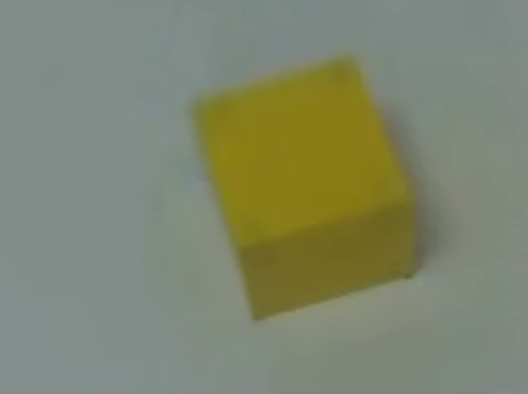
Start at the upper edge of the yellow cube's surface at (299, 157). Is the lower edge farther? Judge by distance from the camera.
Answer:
Nope
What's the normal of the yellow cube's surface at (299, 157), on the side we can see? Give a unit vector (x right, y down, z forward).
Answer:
[-0.11, -0.53, -0.84]
